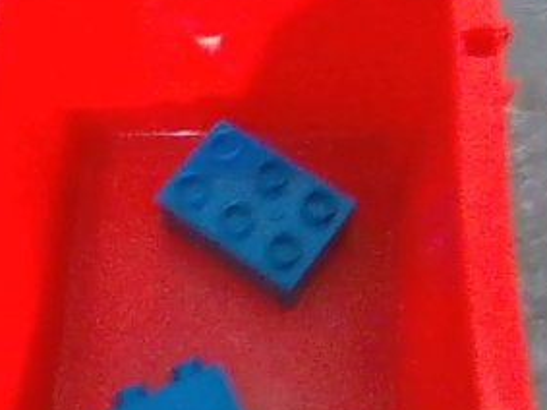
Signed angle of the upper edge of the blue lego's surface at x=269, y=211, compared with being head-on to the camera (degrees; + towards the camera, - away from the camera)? -18
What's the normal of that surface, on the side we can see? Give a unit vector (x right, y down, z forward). x=0.02, y=-0.32, z=-0.95
